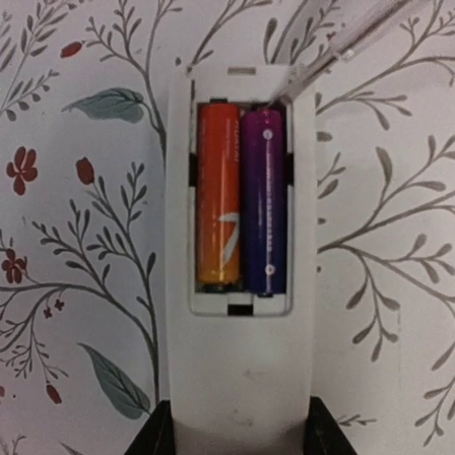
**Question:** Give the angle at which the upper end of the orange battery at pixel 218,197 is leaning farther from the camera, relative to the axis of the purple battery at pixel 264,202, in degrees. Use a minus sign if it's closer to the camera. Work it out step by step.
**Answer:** Ends: upper 220,103; lower 217,291
Axis, lower to upper (right, down, forward): (0.01, -1.00, 0.00)
Other ends: upper 260,109; lower 267,296
Other axis, lower to upper: (-0.03, -1.00, 0.00)
Result: 0

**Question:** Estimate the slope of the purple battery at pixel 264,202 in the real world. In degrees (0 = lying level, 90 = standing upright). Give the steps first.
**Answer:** Ends: lower 267,296; upper 260,109
Axis, upper to lower (right, down, forward): (0.03, 1.00, 0.00)
Up: (-0.16, -0.01, -0.99)
Result: 1°.

